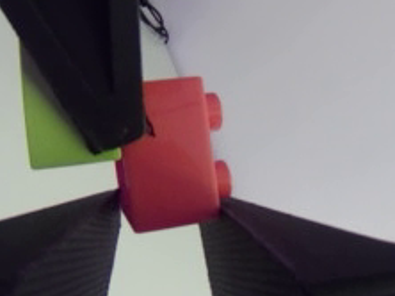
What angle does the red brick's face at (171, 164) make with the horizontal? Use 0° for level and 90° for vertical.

69°

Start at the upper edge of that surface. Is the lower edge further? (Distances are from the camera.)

yes

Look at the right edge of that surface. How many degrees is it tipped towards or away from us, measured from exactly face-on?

away by 5°

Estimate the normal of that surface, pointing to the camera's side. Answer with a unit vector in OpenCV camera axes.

x=0.15, y=0.19, z=-0.97

